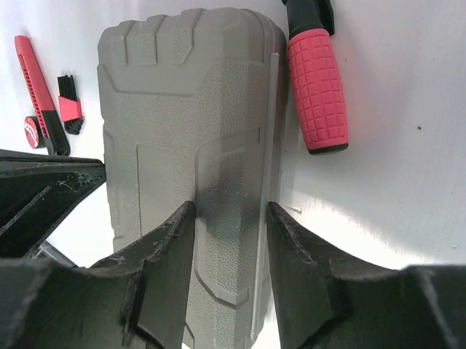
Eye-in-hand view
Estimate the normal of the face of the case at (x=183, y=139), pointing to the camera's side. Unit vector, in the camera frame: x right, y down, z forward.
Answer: [-0.59, 0.22, -0.78]
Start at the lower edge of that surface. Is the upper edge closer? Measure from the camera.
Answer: Yes.
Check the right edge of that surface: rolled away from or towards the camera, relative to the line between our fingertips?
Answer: Towards.
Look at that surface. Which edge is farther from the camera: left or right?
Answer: Left.
